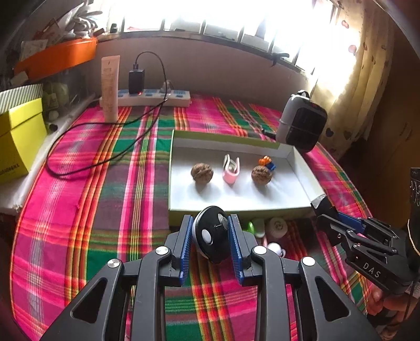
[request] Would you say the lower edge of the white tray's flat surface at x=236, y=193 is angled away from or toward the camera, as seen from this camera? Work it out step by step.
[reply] Normal (right, down, forward): x=0.21, y=-0.69, z=-0.69
Result: toward
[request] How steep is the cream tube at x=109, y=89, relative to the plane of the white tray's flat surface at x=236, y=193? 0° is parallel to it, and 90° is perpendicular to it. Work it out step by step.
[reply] Ends: lower x=110, y=123; upper x=111, y=56
Axis, upper to lower (right, down, forward): x=-0.21, y=0.77, z=0.60
Other normal: x=0.21, y=-0.69, z=-0.69
Result: 83°
